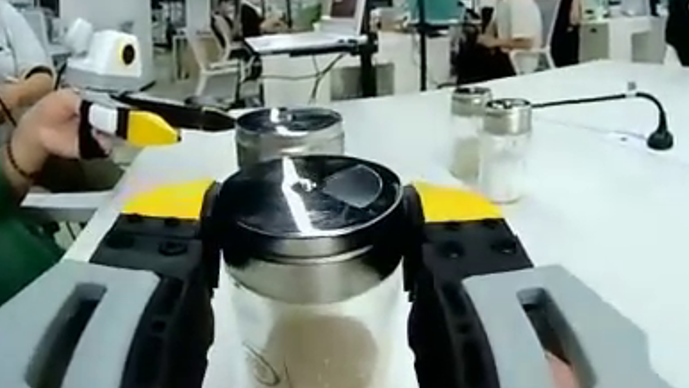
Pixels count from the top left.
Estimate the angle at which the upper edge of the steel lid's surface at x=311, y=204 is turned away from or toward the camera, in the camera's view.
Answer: away from the camera by 57 degrees
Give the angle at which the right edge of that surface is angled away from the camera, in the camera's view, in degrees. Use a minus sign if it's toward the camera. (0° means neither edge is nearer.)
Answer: -5
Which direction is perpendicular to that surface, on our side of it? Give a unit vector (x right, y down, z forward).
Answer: [-0.02, -0.85, -0.53]
